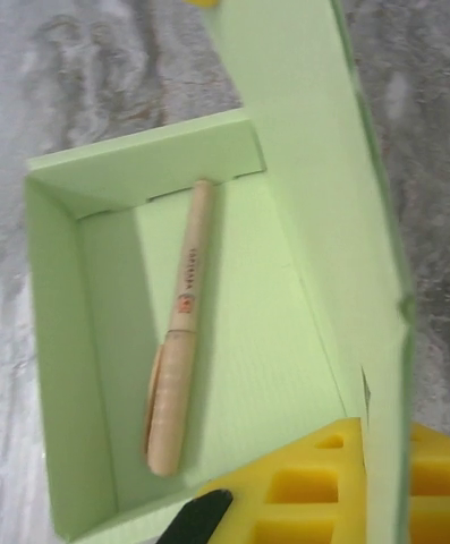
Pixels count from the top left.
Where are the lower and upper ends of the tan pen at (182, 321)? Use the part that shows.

(156, 475) and (206, 180)

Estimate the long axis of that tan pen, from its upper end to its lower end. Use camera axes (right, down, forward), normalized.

(-0.13, 0.93, -0.34)

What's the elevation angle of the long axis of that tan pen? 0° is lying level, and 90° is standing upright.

4 degrees.

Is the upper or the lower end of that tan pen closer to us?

The lower end.

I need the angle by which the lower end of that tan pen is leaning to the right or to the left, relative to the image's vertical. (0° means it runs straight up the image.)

10 degrees to the left.

